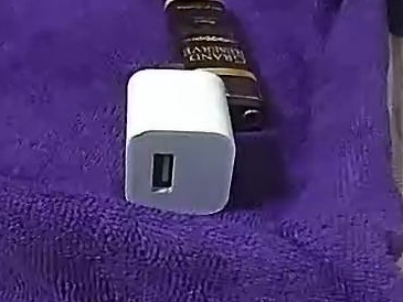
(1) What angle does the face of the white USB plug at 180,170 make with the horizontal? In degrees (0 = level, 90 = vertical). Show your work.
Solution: Normal (right, down, forward): (0.06, 0.58, -0.81)
Up: (0.09, -0.79, -0.60)
Result: 88 degrees
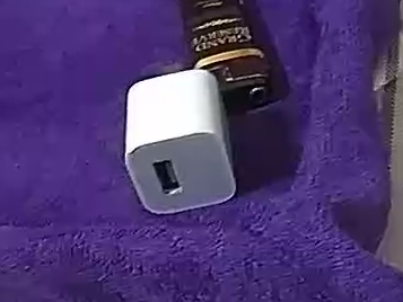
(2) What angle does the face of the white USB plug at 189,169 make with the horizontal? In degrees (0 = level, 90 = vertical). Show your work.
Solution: Normal (right, down, forward): (0.04, 0.63, -0.78)
Up: (-0.21, -0.72, -0.66)
Result: 87 degrees
